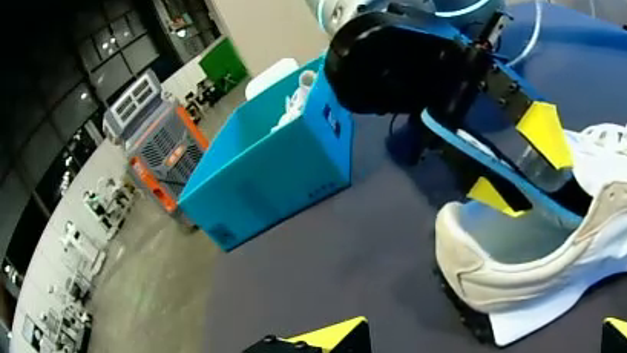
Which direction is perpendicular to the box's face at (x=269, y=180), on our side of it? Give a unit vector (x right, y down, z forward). x=-0.08, y=0.60, z=-0.80
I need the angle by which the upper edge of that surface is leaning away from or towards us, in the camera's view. Towards us by 38 deg
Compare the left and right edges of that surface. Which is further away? The left edge
